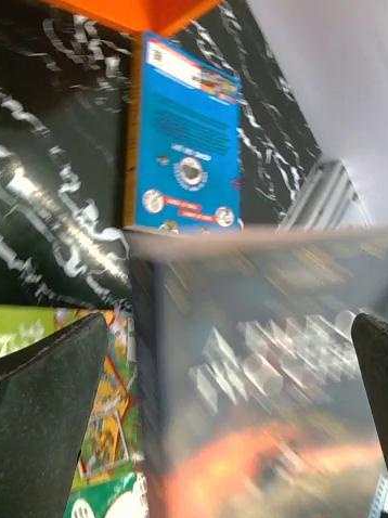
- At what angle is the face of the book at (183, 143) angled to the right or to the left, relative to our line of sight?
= To the right by 40 degrees.
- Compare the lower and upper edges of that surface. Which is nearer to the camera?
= The lower edge.
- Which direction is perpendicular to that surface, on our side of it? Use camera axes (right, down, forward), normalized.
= [0.63, -0.08, -0.77]
